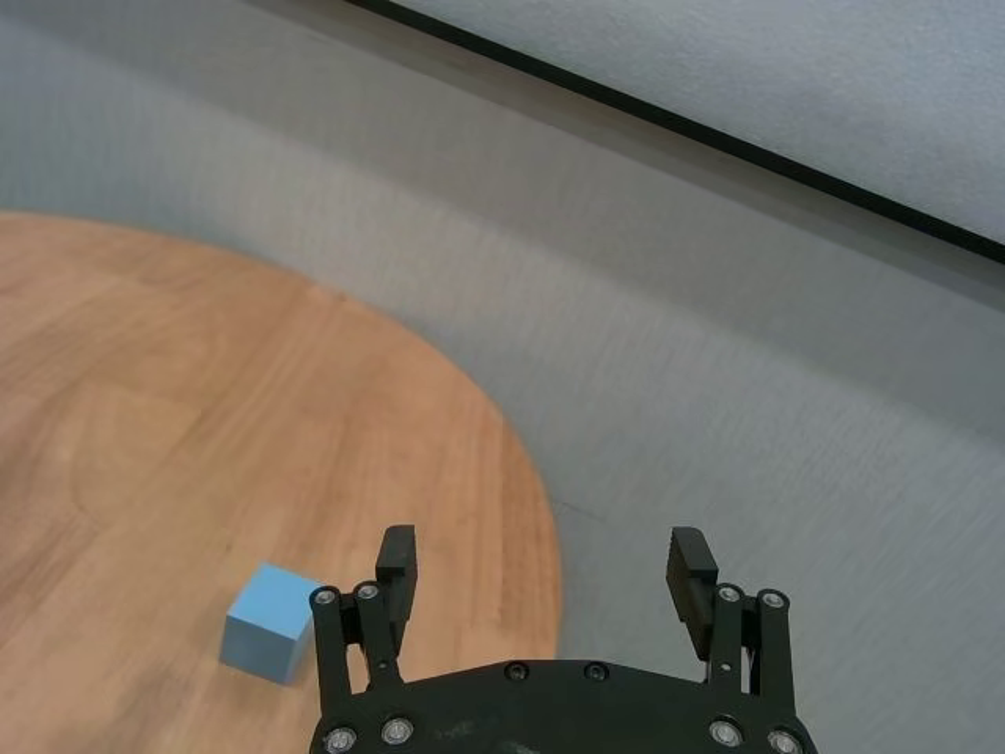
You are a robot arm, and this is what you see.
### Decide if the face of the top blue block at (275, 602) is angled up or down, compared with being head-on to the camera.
up

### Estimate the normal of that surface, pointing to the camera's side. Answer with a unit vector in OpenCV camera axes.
[0.31, -0.83, -0.47]

